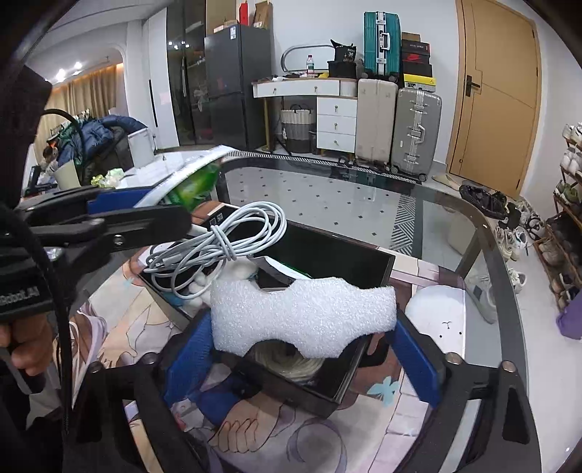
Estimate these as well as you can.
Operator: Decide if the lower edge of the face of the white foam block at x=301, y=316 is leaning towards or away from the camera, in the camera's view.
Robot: towards the camera
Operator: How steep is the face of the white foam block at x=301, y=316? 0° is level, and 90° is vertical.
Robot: 22°
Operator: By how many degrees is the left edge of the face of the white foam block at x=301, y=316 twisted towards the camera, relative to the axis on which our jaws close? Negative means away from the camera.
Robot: -6
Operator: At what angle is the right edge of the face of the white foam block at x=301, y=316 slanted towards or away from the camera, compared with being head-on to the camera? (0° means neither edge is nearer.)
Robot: towards the camera by 6°
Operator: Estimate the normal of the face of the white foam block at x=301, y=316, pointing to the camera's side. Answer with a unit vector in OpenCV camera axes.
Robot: x=-0.15, y=-0.50, z=-0.85
